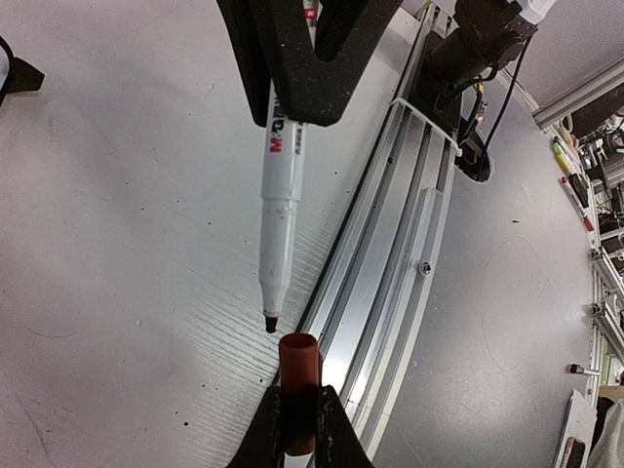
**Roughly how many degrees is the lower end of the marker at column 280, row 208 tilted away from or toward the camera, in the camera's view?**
Away from the camera by 4°.

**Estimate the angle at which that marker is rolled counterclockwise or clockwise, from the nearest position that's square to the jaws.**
Clockwise by 5°.

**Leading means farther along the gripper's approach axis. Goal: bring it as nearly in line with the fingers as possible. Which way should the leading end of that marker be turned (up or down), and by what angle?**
Turn it down by 71°.

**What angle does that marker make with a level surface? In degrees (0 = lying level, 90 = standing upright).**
25°.

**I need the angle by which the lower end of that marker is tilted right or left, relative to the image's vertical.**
Left by 4°.

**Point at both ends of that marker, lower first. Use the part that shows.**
column 272, row 333 and column 290, row 83

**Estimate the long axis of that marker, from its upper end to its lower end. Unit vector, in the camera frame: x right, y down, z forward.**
[-0.08, 0.99, 0.13]

